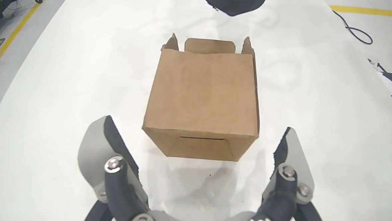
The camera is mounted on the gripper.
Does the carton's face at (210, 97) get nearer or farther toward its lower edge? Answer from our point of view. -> Nearer
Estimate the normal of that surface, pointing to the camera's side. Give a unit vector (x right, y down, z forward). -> [-0.09, -0.53, -0.85]
